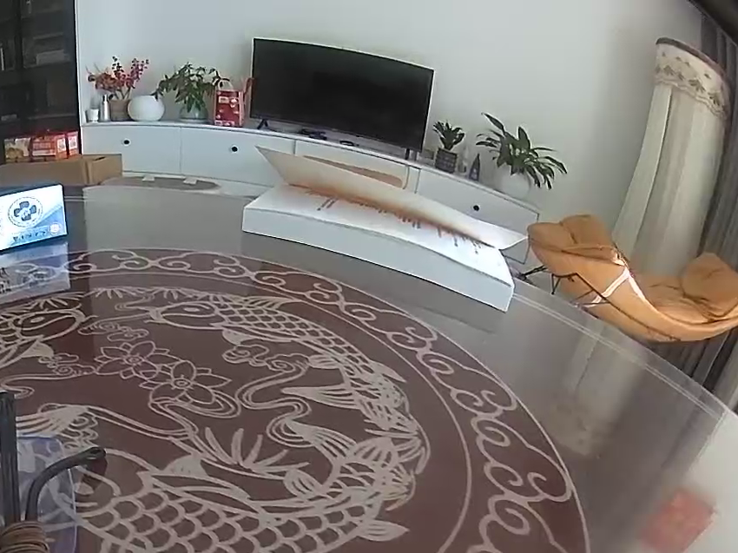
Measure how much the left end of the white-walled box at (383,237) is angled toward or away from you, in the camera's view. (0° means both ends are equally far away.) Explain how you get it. Ends: left (246,202); right (514,289)
Axis, right to left (right, down, forward): [-0.95, -0.29, 0.10]
Result: Away from me by 5°
